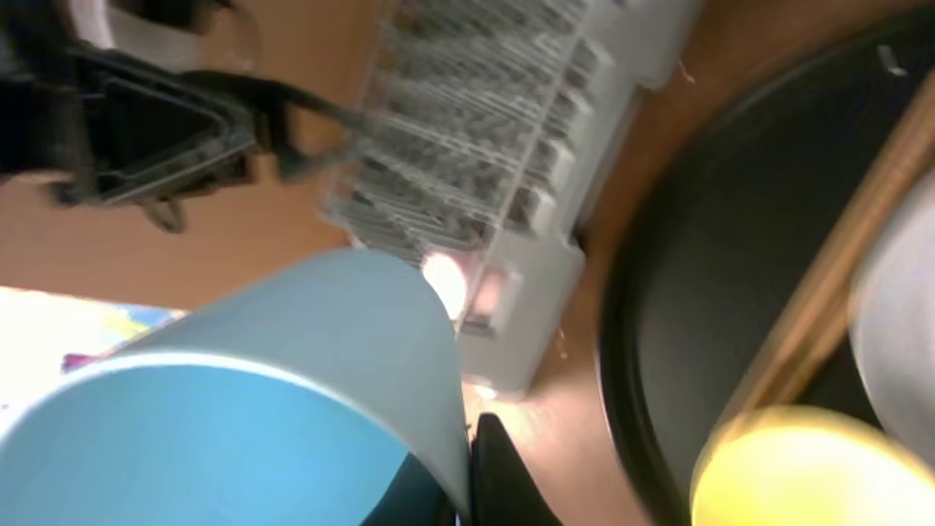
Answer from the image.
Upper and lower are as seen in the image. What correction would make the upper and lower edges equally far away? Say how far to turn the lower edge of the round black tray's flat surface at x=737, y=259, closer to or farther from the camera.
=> turn it farther from the camera by 13°
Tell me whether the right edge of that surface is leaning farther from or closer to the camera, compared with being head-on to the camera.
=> closer to the camera
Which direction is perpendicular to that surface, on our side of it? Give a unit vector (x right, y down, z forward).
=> [-0.81, -0.19, -0.55]
